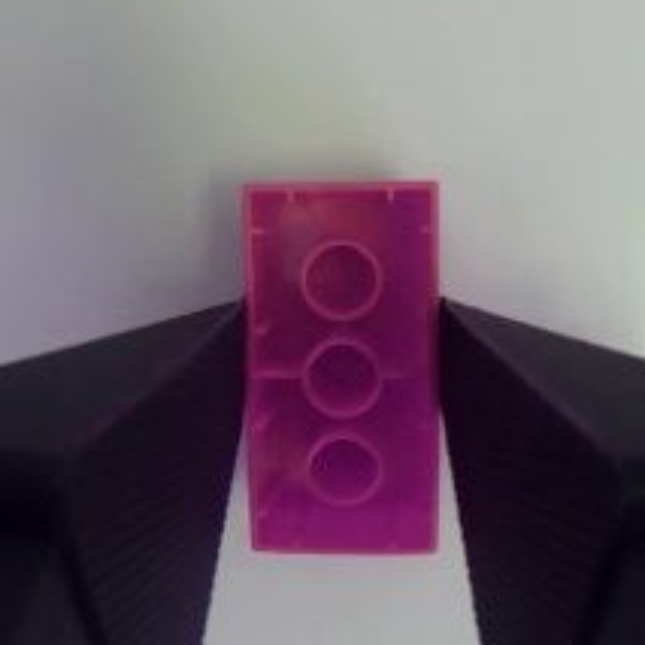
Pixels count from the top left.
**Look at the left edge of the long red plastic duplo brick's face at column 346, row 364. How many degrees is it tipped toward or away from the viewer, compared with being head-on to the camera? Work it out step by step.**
Normal (right, down, forward): (-0.11, 0.16, -0.98)
Result: 5 degrees away from the viewer

